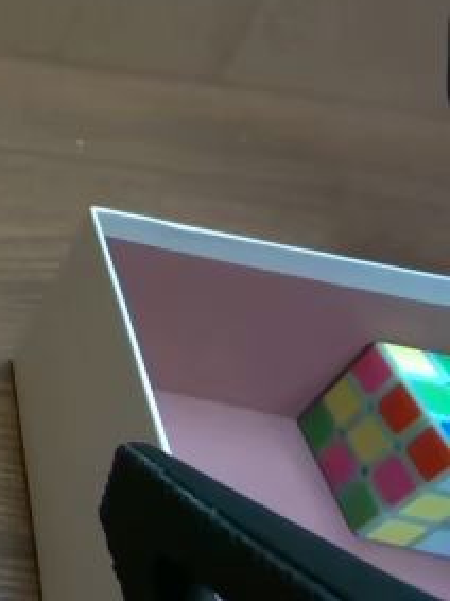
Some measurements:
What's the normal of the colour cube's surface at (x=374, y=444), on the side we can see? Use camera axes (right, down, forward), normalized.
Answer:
x=-0.85, y=-0.15, z=-0.50
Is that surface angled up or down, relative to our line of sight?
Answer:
Up.
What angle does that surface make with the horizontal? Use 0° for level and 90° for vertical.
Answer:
89 deg.
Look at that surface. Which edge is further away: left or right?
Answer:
Left.
